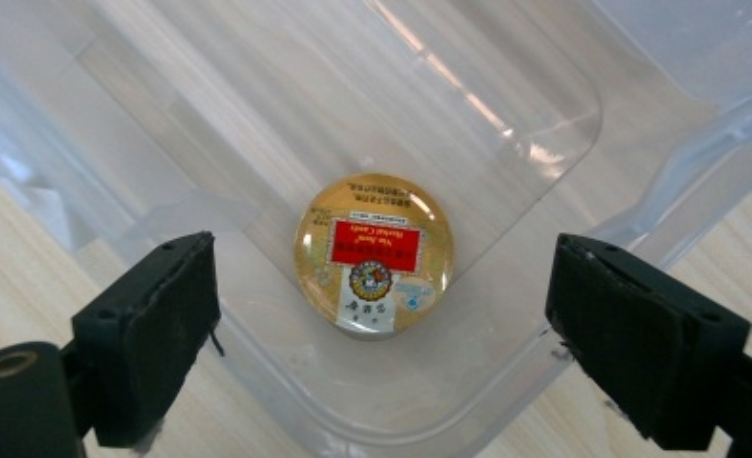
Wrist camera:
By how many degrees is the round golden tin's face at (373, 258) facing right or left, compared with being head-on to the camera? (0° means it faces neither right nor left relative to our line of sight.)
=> right by 2 deg
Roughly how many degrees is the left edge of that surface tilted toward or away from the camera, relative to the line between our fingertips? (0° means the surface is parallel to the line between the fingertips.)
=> away from the camera by 2 deg
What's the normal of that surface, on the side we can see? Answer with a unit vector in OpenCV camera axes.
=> x=0.05, y=0.00, z=-1.00
